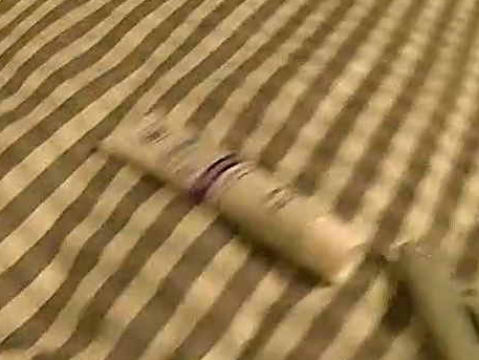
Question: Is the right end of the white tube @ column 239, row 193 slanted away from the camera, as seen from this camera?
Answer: no

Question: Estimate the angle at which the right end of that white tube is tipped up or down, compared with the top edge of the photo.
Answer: 32 degrees down

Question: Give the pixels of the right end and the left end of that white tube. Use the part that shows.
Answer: column 356, row 270 and column 118, row 123

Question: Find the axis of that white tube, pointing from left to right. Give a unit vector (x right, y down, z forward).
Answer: [0.74, 0.46, -0.50]

